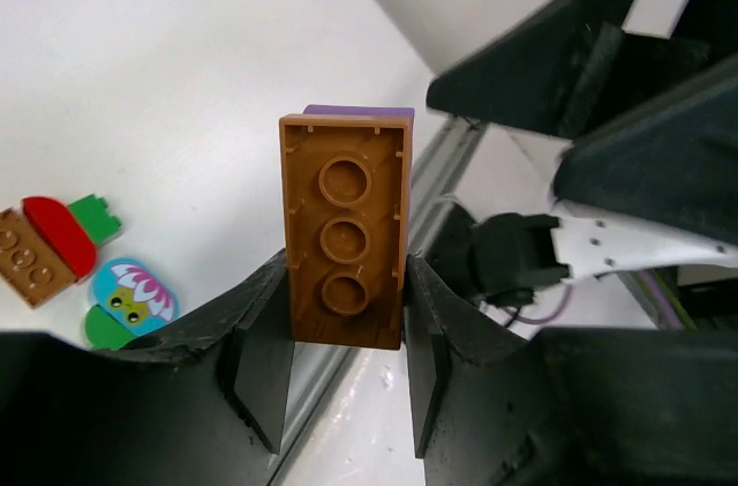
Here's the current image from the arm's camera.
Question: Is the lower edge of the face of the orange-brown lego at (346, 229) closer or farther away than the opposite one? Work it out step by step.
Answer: Normal (right, down, forward): x=-0.07, y=0.36, z=-0.93
Result: Farther away.

